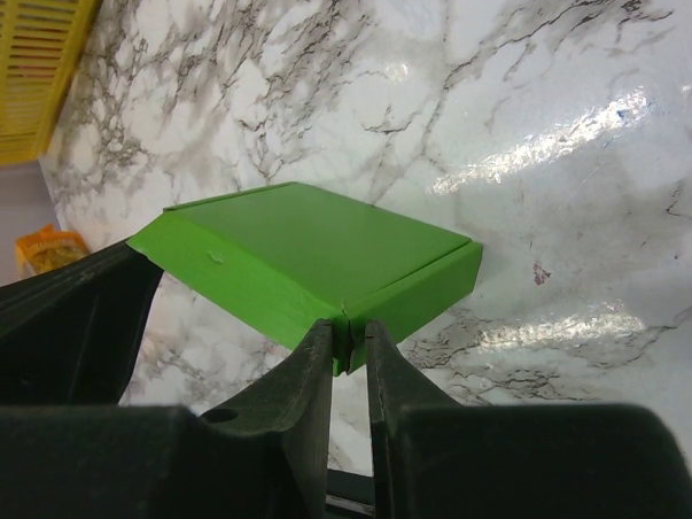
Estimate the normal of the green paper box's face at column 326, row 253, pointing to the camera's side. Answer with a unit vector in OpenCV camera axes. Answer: x=0.02, y=-0.90, z=-0.44
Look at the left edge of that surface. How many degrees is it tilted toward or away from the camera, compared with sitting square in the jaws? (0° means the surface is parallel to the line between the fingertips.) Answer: Toward the camera by 3°.
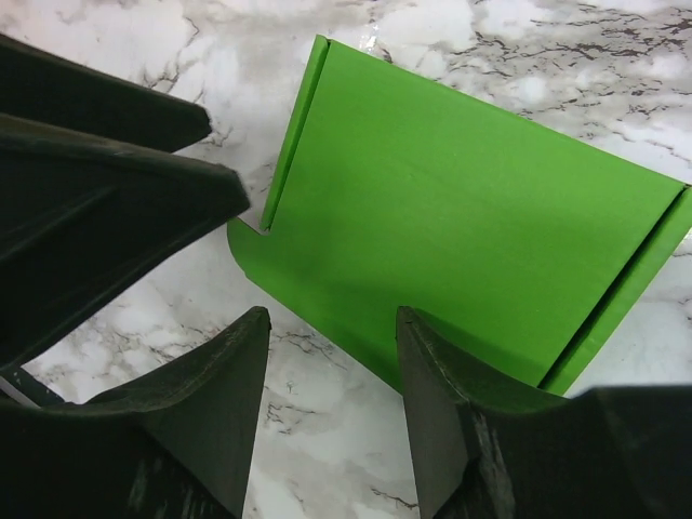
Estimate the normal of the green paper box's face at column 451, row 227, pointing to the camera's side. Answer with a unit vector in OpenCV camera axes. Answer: x=-0.53, y=0.12, z=-0.84
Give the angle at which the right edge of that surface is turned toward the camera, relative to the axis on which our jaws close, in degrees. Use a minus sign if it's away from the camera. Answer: 32
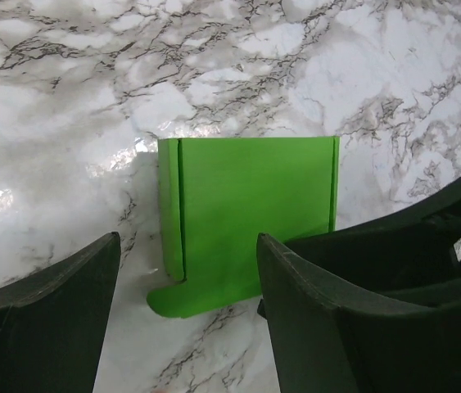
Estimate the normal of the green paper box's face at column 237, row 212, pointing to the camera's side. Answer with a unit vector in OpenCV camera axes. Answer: x=0.54, y=0.08, z=-0.84
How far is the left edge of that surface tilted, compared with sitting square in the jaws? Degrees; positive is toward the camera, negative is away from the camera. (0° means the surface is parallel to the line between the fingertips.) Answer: 28
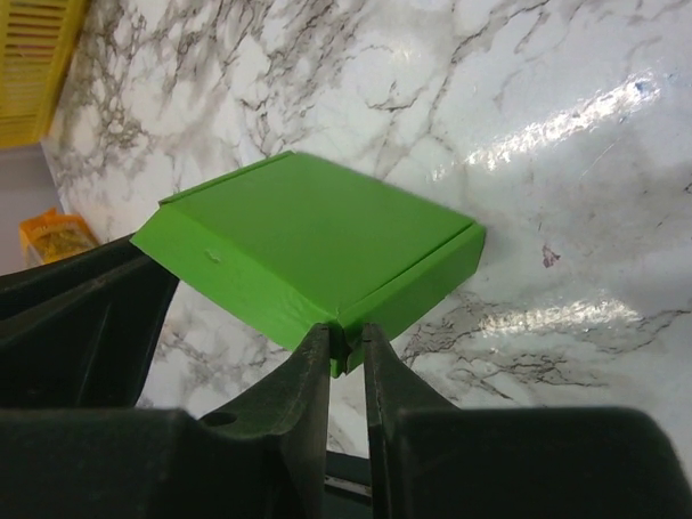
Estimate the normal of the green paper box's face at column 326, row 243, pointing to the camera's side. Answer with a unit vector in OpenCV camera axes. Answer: x=-0.04, y=-0.81, z=-0.58
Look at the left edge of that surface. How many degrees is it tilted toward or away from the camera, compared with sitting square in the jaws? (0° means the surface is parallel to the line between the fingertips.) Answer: 0°.
